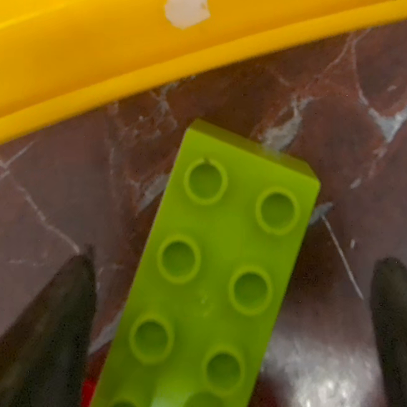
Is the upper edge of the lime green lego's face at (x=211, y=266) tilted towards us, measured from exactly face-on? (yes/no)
yes

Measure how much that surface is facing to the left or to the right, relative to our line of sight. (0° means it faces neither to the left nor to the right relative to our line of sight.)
3° left

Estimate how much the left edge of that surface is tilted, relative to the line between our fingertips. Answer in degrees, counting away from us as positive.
1

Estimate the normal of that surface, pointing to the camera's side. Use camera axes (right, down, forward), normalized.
[-0.08, 0.22, -0.97]

